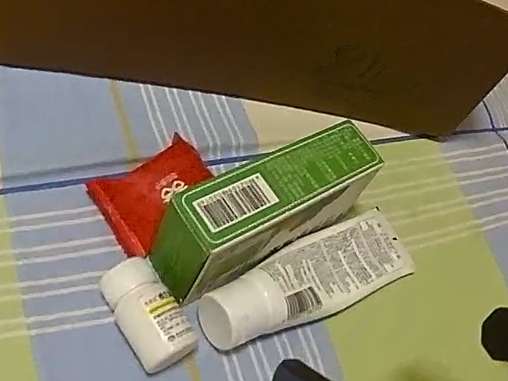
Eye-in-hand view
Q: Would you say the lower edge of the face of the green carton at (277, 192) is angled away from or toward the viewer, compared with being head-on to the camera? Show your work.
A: Normal (right, down, forward): [0.35, -0.50, -0.79]
Result: Toward
